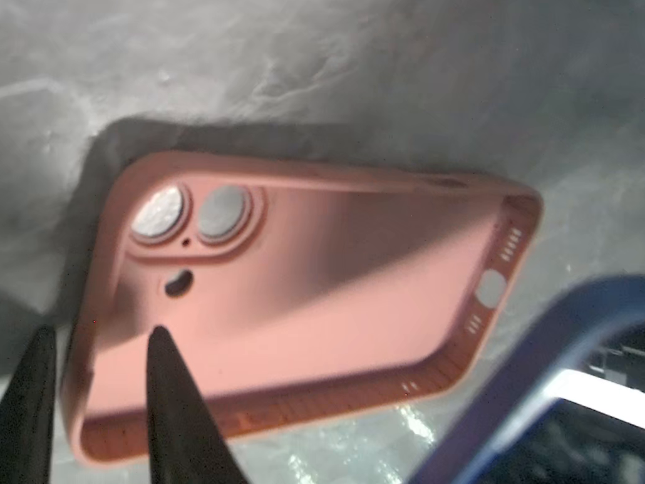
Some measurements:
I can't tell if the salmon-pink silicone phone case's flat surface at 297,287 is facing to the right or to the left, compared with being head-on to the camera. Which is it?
right
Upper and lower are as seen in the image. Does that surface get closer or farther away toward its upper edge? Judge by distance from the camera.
closer
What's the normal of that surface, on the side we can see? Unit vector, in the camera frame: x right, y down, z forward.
x=0.66, y=0.50, z=-0.56
